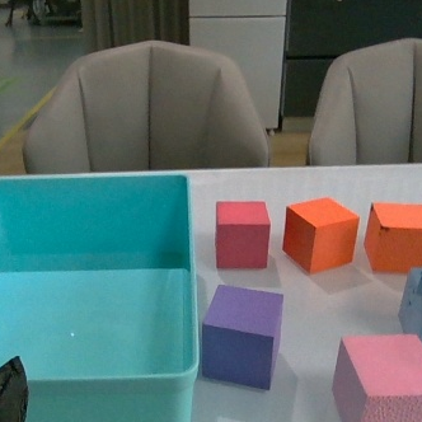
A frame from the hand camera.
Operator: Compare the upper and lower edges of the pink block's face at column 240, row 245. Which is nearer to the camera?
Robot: upper
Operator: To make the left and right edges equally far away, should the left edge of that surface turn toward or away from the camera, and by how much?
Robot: turn it away from the camera by 4 degrees
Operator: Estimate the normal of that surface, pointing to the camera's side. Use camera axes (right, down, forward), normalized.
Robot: [0.01, 0.47, -0.88]
